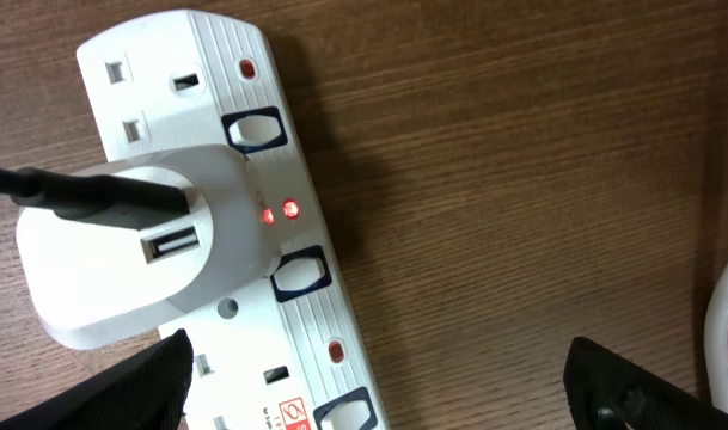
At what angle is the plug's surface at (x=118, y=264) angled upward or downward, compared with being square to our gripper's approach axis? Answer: 27° upward
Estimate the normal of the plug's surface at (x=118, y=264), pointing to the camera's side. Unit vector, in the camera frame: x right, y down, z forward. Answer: [-0.01, -0.04, -1.00]
